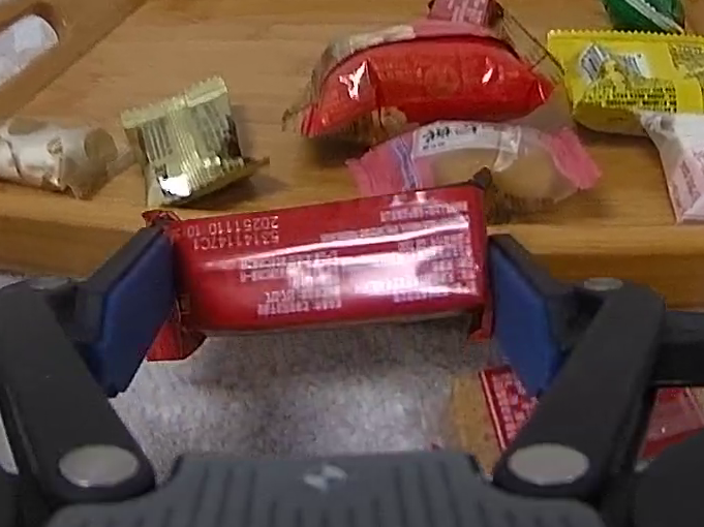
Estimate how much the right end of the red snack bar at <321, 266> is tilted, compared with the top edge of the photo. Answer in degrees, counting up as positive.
7
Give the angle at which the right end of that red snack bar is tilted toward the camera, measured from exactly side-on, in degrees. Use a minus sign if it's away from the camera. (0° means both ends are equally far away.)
8
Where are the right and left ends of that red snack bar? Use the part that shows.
<489, 242> and <153, 283>
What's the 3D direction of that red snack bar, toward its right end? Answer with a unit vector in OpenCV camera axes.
x=0.99, y=-0.13, z=-0.09
